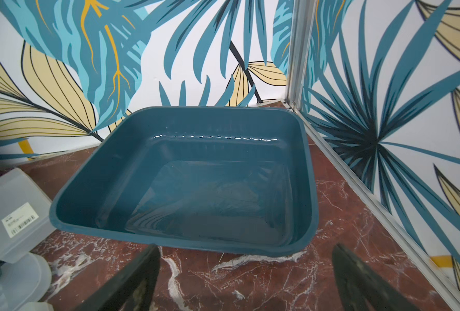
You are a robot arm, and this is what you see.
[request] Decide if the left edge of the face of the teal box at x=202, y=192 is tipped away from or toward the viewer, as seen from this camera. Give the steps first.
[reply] Normal (right, down, forward): x=-0.12, y=-0.67, z=-0.73
Result: away from the viewer
